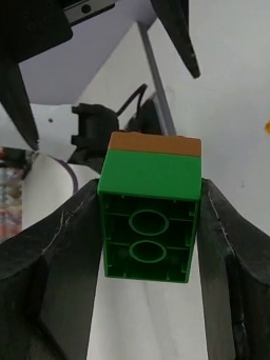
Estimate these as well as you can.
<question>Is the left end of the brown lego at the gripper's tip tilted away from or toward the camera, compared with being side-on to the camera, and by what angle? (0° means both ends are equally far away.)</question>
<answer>5° away from the camera.</answer>
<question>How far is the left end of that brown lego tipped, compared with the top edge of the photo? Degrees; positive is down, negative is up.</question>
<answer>-5</answer>
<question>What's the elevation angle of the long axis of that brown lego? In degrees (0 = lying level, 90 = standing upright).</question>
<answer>50°.</answer>
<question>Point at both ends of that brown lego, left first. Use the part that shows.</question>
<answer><109, 140> and <201, 147></answer>
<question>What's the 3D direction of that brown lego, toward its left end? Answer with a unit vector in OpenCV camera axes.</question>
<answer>x=-0.99, y=-0.09, z=0.13</answer>
